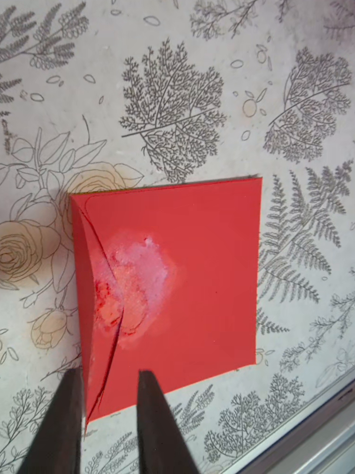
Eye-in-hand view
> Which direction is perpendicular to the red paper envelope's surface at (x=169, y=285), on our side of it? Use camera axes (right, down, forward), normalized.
x=0.53, y=0.22, z=-0.82
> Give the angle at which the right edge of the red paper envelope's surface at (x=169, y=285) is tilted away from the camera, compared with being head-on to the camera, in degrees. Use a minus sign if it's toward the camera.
32
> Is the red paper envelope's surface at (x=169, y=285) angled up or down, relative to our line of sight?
down
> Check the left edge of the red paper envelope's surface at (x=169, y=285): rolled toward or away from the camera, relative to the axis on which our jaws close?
toward the camera
